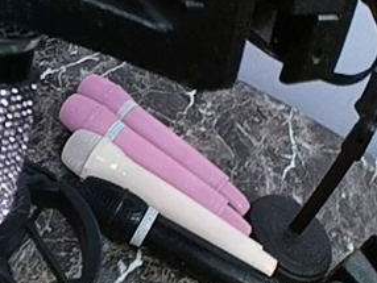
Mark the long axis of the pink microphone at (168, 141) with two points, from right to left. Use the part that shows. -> (248, 208) and (84, 78)
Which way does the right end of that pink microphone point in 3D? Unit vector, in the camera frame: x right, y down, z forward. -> (0.78, 0.59, -0.20)
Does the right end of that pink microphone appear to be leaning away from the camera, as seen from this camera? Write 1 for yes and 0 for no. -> 0
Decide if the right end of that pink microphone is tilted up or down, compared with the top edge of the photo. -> Down
